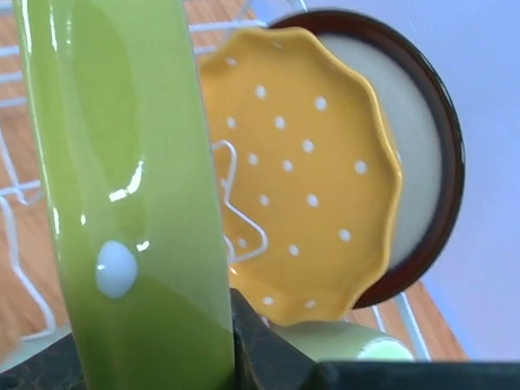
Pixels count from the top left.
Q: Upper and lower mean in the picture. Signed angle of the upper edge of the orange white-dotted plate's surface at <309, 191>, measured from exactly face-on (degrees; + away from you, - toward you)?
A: -12
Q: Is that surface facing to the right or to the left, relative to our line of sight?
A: Left
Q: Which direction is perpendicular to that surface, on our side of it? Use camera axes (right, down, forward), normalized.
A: x=-0.66, y=0.17, z=-0.73
